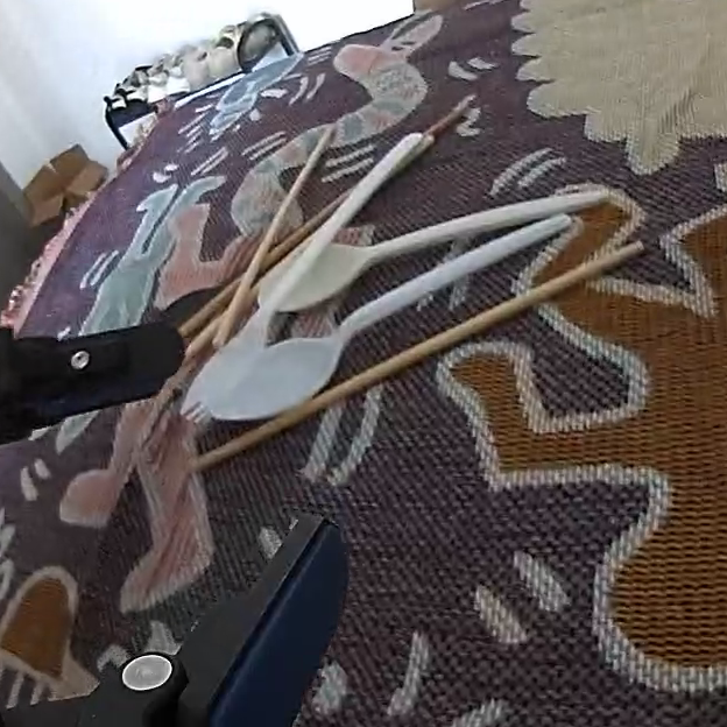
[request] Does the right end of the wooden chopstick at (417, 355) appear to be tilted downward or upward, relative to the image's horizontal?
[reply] upward
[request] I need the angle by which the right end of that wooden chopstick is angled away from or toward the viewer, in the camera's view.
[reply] 12° toward the viewer
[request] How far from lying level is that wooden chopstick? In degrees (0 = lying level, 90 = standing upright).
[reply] 0°
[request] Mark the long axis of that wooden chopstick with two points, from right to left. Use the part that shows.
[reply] (643, 245) and (194, 468)
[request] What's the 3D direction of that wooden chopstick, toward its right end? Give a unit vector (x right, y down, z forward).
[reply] (0.87, -0.43, -0.25)
